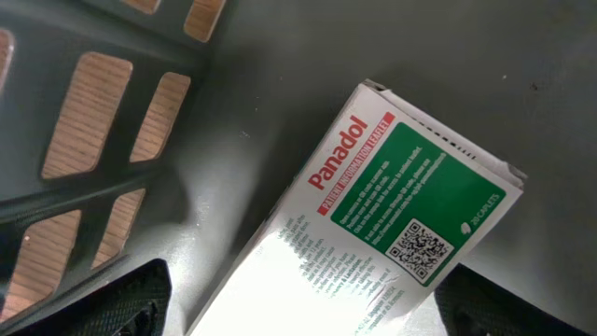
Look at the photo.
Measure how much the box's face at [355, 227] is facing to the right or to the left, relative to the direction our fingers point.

To the left by 5 degrees.

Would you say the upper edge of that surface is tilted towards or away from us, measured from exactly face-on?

Towards us.

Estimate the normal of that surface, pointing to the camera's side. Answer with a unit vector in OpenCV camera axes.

[-0.10, 0.17, -0.98]

